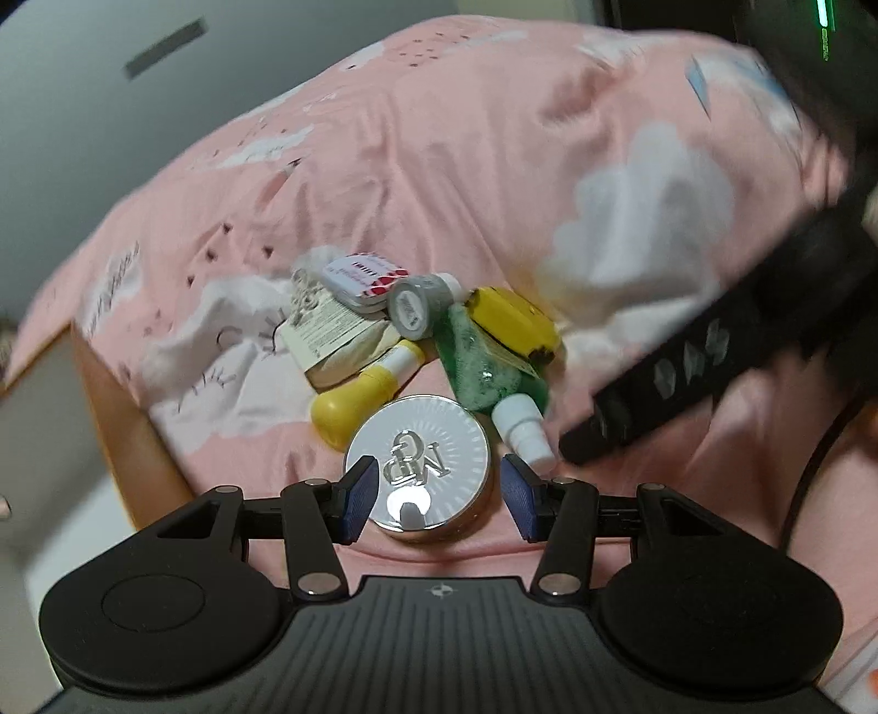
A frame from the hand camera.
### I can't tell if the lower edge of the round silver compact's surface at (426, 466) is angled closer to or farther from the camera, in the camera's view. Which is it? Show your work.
Normal (right, down, forward): x=-0.15, y=-0.62, z=-0.77
Result: Closer.

